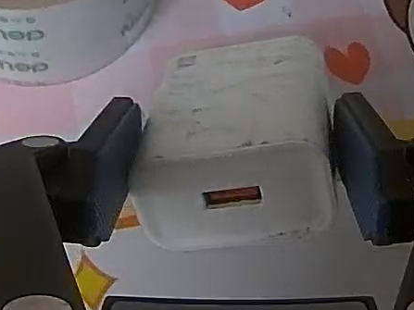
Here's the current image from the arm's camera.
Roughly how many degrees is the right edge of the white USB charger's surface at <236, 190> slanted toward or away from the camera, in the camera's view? Toward by 4 deg.
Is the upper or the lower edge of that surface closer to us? Upper.
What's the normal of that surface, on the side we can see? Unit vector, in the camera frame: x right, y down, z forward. x=-0.09, y=0.51, z=-0.86
